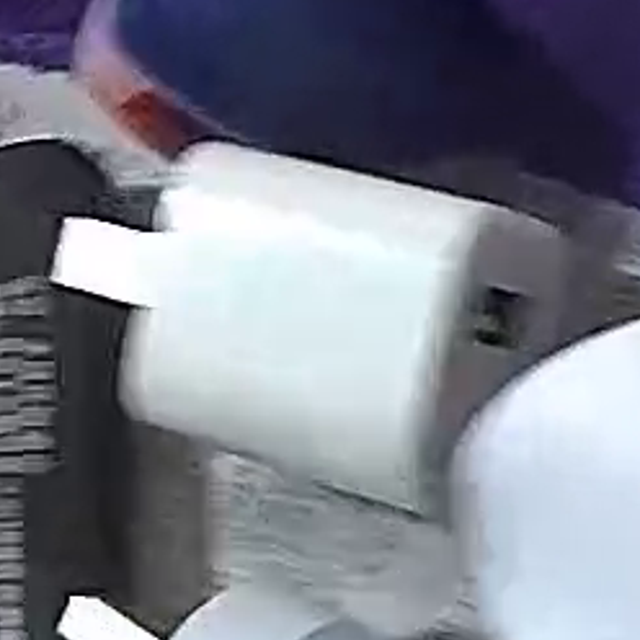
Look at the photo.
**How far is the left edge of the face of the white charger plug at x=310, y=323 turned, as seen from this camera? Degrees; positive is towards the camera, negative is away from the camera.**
-27

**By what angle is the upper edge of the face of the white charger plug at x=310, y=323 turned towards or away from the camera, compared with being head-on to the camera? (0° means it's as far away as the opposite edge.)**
12° away from the camera

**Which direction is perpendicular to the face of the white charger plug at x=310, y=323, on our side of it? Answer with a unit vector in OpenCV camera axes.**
[-0.44, -0.19, -0.88]

